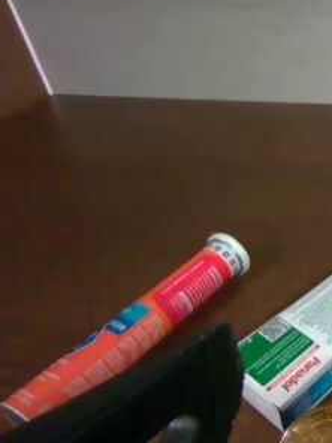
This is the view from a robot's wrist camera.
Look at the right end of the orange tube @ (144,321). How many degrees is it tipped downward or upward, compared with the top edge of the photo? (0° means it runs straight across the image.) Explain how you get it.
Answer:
Ends: right (241,246); left (13,423)
Result: Up by 38°
